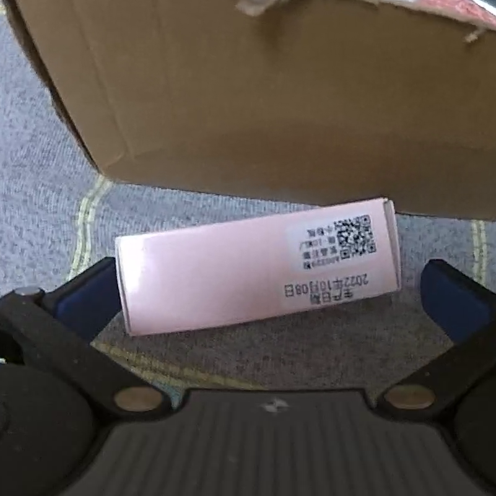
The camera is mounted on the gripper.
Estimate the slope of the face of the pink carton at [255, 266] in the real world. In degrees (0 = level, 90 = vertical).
21°
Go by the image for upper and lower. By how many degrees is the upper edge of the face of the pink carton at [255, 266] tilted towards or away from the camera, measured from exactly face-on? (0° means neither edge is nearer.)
Towards by 4°
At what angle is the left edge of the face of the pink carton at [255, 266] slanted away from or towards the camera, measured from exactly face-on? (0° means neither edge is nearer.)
Towards by 1°
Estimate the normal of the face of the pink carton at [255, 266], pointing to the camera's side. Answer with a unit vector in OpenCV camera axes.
[0.01, 0.04, -1.00]
